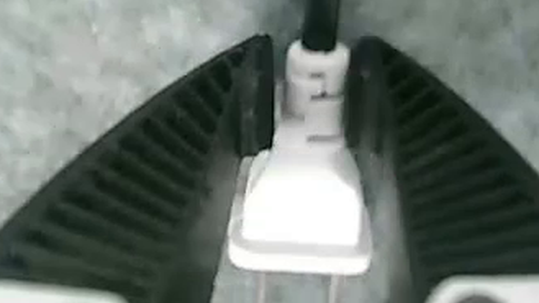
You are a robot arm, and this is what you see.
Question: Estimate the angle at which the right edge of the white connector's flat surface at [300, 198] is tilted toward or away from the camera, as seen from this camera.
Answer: toward by 5°

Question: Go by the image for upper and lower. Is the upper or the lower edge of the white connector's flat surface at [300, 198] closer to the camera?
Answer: upper

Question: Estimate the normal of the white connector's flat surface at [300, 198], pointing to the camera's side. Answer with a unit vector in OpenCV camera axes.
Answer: [-0.12, 0.19, -0.97]

